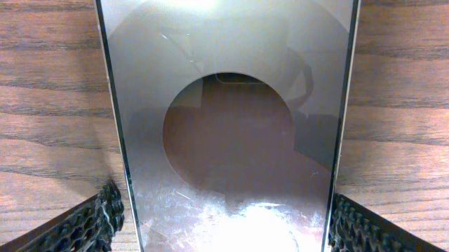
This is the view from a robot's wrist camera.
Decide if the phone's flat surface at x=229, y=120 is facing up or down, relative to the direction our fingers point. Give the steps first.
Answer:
Normal (right, down, forward): [-0.01, 0.30, -0.95]
Fingers: [0.01, -0.44, 0.90]
Result: Up.
